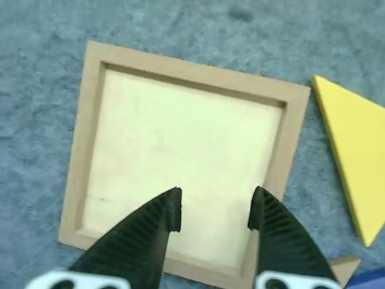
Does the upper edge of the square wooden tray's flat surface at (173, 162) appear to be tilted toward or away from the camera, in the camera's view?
Toward the camera.

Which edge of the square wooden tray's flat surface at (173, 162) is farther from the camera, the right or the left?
The left edge.

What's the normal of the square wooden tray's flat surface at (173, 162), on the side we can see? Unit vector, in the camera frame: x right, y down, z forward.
x=-0.14, y=0.10, z=-0.99

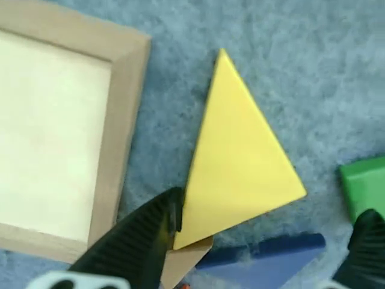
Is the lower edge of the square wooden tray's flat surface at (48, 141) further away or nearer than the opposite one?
Further away.

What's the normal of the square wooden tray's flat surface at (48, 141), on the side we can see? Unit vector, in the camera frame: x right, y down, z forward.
x=-0.06, y=0.50, z=-0.86

